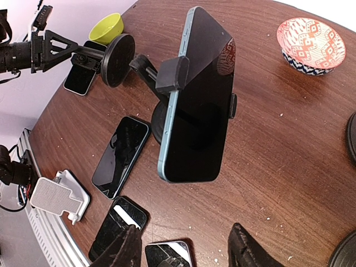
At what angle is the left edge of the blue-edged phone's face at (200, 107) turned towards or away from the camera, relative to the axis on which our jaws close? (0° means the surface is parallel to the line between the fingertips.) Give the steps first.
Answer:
Normal (right, down, forward): x=0.71, y=0.08, z=-0.70
Line between the fingertips: x=1.00, y=-0.02, z=-0.03
Result: towards the camera by 47°
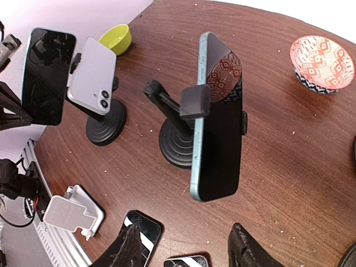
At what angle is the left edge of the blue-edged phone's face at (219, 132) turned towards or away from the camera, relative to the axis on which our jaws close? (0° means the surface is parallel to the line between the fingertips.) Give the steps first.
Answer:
Normal (right, down, forward): x=0.73, y=-0.03, z=-0.68
Line between the fingertips: x=1.00, y=-0.02, z=-0.03
Result: towards the camera by 48°
